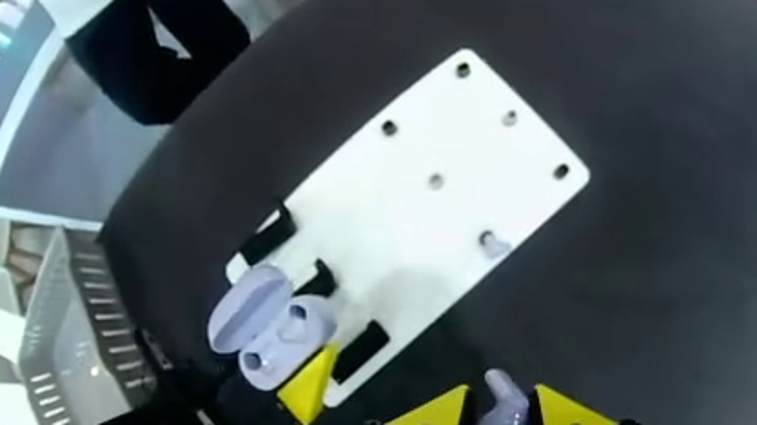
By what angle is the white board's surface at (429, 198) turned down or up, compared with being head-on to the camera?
11° up.
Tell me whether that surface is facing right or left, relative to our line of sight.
Left.
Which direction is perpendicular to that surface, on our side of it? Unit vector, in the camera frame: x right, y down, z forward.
[-0.27, -0.15, -0.95]
